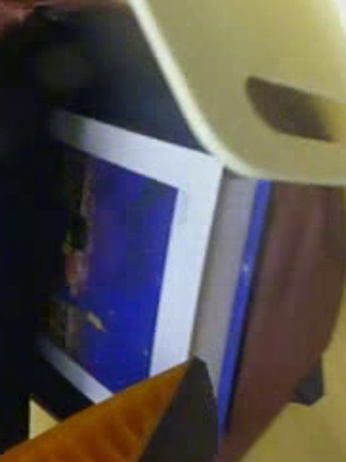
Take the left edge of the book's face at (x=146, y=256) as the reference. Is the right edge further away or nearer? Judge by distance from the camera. Nearer
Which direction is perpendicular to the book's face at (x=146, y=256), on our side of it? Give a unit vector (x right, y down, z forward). [-0.73, 0.07, -0.68]
